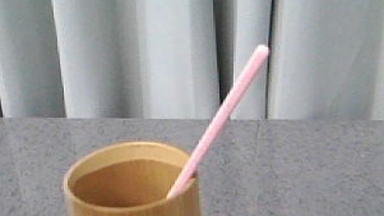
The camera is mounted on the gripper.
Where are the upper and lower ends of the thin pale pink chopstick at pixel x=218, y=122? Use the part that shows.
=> x=265, y=45 and x=170, y=199
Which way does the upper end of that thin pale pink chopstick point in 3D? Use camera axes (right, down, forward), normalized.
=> x=0.47, y=-0.79, z=-0.41
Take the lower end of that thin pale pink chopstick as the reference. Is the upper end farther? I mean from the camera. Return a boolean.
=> false
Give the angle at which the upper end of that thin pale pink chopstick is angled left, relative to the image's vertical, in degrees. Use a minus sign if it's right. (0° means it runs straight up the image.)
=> -32
